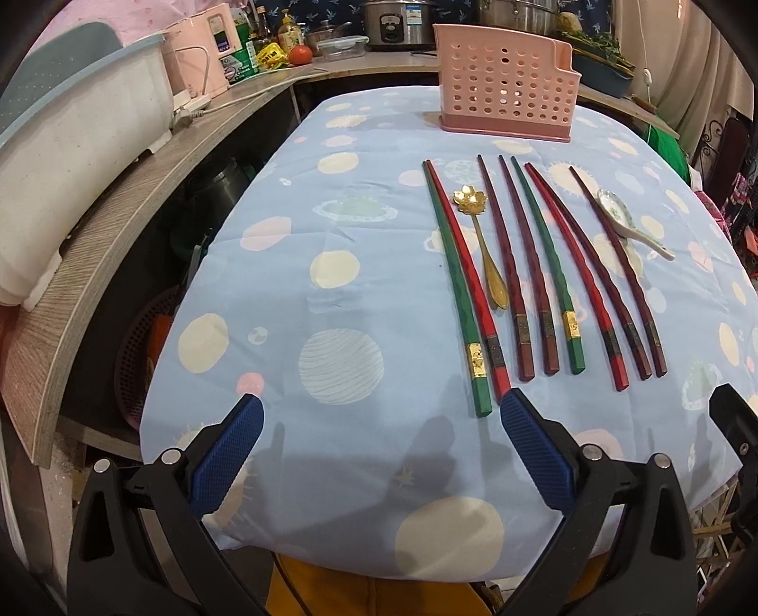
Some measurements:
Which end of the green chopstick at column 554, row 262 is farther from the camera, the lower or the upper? Upper
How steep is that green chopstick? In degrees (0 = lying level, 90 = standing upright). 1 degree
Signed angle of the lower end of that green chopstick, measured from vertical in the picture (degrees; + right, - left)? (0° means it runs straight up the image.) 17
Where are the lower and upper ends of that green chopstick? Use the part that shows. column 579, row 373 and column 512, row 156
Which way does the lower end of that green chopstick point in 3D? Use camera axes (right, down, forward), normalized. (-0.13, 0.83, -0.54)
